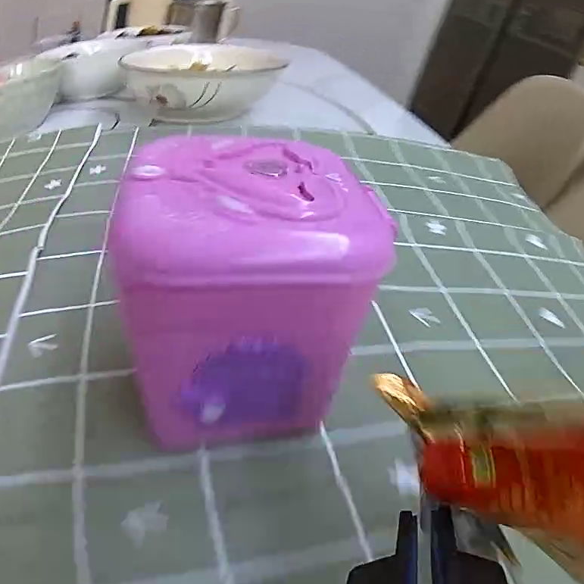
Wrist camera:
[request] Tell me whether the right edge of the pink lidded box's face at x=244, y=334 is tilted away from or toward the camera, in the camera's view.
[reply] away
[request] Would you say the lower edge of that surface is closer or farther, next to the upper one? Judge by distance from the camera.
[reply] farther
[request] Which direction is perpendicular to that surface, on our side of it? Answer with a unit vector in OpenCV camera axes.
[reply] [0.17, 0.69, -0.70]
